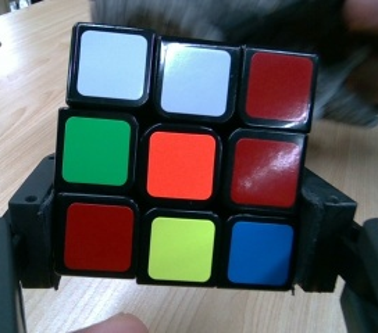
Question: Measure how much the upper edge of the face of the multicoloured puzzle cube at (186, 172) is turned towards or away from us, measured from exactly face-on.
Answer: 6° towards us

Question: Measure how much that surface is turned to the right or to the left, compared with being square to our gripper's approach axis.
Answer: 1° to the right

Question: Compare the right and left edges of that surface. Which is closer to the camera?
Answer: the left edge

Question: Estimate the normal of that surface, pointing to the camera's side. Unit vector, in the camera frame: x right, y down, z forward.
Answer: (0.19, 0.08, -0.98)

